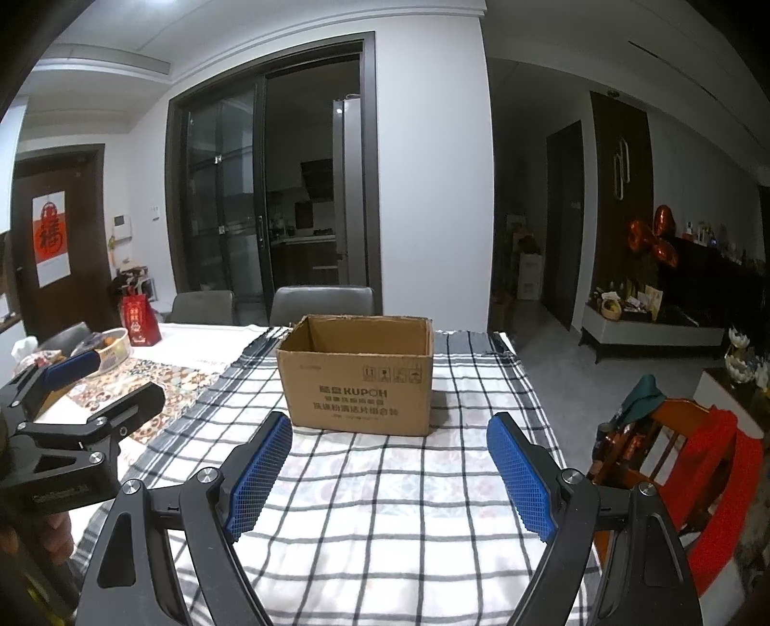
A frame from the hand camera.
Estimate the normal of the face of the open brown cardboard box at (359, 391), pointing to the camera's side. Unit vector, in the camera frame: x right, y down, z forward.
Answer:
(-0.13, 0.37, -0.92)
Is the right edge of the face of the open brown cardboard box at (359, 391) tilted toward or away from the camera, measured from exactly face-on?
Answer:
toward
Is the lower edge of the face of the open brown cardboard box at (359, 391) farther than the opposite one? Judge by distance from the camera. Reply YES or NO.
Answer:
YES
